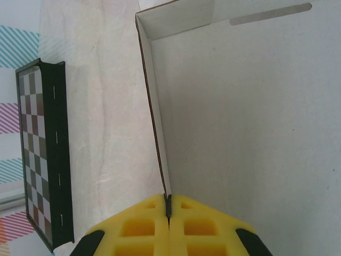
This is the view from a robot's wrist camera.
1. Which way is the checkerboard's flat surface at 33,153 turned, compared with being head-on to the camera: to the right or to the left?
to the left
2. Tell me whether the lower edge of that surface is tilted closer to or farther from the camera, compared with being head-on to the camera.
farther from the camera
